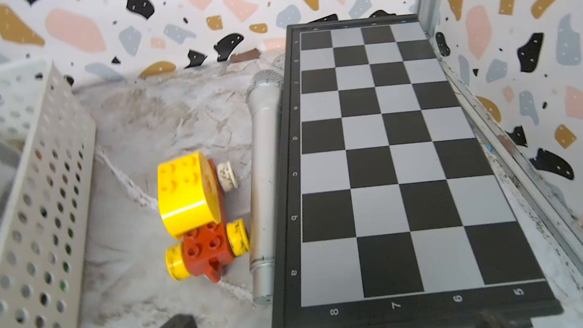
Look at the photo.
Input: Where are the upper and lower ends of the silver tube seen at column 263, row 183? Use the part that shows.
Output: column 264, row 69 and column 262, row 304
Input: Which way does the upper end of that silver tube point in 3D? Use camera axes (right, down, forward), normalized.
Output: [-0.05, -0.80, 0.59]
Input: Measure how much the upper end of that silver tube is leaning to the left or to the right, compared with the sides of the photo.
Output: 0 deg
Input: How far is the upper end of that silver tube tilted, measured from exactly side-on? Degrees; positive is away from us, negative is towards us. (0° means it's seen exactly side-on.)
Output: 38
